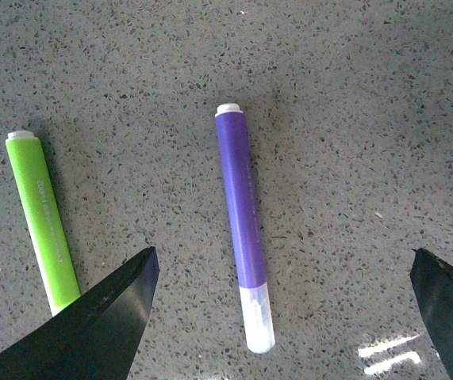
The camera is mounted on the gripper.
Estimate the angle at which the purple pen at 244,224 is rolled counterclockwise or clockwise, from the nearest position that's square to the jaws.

Counterclockwise by 10°

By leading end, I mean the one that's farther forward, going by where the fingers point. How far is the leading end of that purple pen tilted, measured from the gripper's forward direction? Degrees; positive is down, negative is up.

-63

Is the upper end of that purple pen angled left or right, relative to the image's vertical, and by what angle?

Left by 8°

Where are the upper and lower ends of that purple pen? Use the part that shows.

226,103 and 262,353

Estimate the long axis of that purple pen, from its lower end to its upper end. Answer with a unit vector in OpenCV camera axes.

[-0.14, -0.99, -0.03]

